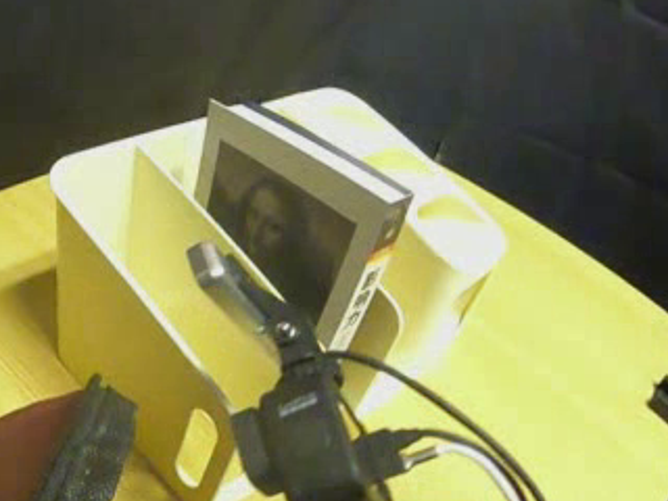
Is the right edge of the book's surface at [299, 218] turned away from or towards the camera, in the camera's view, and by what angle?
towards by 42 degrees
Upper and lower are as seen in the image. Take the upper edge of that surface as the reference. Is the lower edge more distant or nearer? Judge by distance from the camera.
more distant
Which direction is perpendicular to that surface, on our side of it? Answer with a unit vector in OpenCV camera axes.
x=-0.62, y=0.26, z=-0.74
